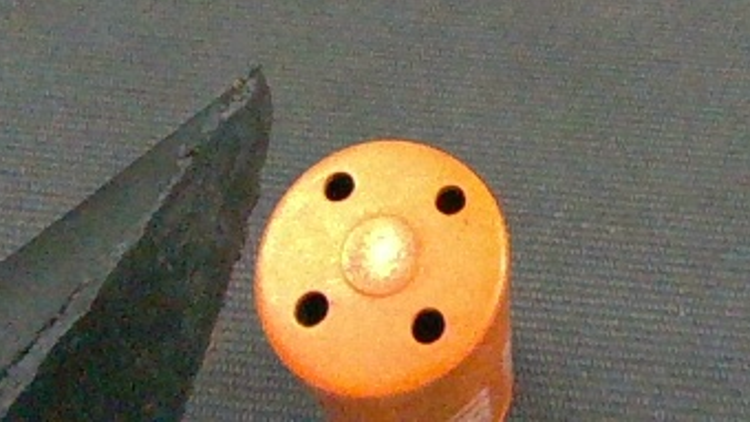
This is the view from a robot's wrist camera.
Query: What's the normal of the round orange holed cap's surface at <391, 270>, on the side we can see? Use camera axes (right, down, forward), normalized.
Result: x=-0.11, y=-0.42, z=-0.90
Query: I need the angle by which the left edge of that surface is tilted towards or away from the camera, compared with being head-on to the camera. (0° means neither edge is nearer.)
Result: 6 degrees away from the camera
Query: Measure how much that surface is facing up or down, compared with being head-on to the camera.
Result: 21 degrees up
